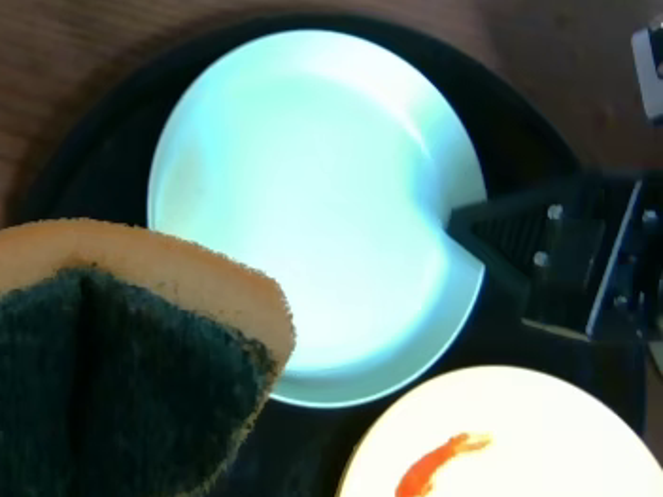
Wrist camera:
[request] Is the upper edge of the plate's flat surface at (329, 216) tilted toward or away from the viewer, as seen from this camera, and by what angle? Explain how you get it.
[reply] Normal (right, down, forward): x=0.54, y=-0.07, z=-0.84
Result: Away from the viewer by 8 degrees
